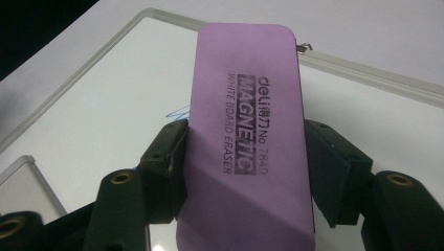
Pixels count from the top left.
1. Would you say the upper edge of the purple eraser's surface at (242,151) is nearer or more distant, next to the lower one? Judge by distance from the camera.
More distant.
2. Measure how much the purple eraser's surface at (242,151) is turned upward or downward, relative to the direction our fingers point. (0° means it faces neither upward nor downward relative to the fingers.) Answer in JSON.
{"direction": "up", "degrees": 37}
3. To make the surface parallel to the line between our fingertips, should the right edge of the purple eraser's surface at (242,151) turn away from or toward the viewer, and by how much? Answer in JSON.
{"turn": "away", "degrees": 4}
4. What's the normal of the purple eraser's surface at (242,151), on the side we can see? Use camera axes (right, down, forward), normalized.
x=-0.05, y=-0.32, z=-0.95
